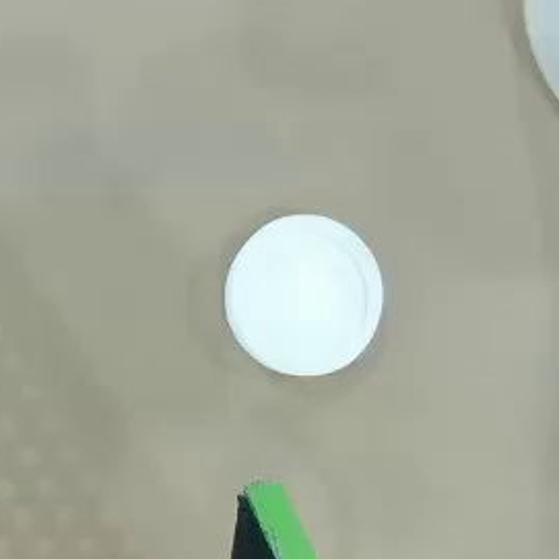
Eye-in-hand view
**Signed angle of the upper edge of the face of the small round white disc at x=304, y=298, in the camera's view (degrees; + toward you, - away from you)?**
-11

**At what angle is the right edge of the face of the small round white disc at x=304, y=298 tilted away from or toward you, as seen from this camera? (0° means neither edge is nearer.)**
18° away

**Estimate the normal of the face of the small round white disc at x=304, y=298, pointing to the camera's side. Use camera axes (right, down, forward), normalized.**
(0.28, -0.20, -0.94)

